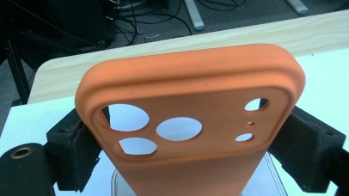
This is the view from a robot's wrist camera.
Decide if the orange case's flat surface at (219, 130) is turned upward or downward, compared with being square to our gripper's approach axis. down
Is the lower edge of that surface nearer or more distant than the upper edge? more distant
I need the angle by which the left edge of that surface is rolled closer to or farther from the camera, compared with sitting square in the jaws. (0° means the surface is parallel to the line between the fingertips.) 2° closer
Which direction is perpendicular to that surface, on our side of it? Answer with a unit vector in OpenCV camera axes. [0.06, 0.69, -0.72]
